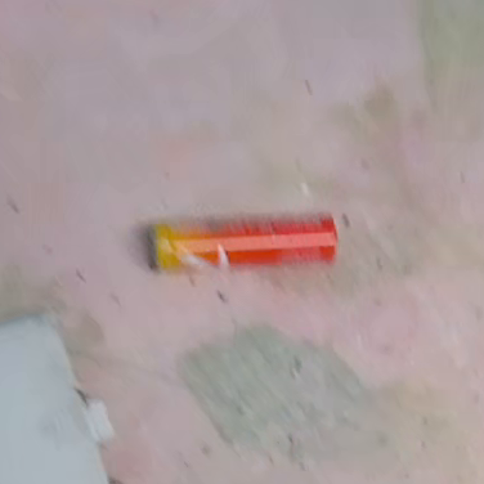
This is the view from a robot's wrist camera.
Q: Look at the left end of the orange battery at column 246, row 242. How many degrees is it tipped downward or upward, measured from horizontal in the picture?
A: 4° down.
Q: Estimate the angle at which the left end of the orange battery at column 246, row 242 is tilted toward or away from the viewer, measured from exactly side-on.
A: 9° toward.
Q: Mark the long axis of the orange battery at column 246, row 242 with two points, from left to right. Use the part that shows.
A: column 153, row 248 and column 338, row 236
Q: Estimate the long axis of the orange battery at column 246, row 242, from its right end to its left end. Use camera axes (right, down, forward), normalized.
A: [-0.99, 0.07, -0.16]
